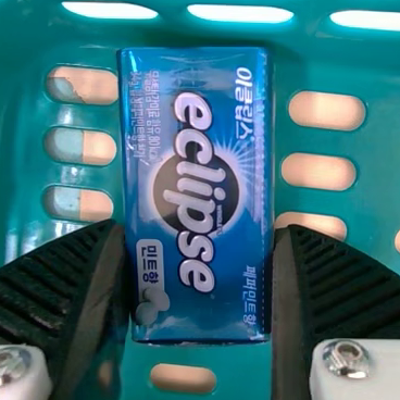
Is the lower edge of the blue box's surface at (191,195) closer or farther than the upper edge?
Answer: farther
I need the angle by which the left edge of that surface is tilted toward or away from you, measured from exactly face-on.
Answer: away by 6°
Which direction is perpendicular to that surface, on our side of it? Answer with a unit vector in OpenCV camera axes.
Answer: [-0.08, 0.18, -0.98]
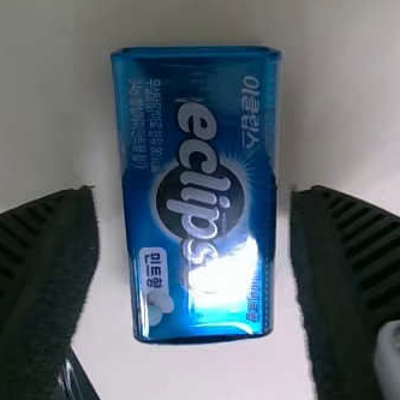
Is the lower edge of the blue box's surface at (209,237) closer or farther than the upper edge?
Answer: farther
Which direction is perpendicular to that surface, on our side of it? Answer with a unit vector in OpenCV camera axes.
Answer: [0.01, 0.36, -0.93]
